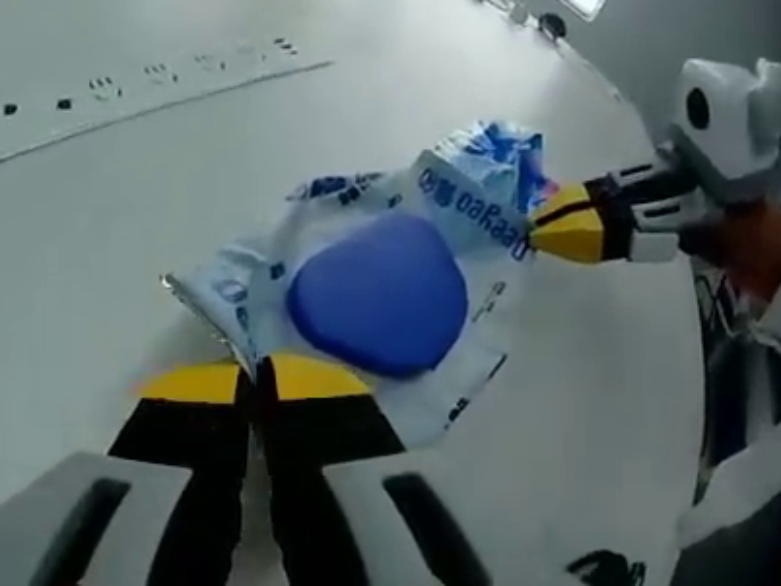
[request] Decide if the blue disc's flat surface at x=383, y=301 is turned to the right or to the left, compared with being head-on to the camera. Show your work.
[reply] Normal (right, down, forward): (0.57, -0.51, -0.64)
Result: right
